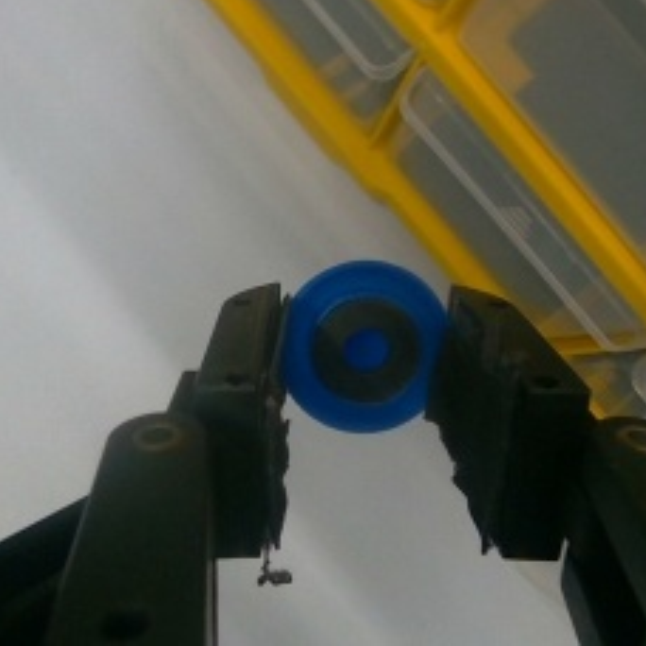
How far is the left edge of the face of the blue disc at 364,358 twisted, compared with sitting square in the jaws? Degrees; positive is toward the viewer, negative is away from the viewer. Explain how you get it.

Normal (right, down, forward): x=0.15, y=0.37, z=-0.92
Line between the fingertips: x=1.00, y=0.00, z=0.04
Result: 7

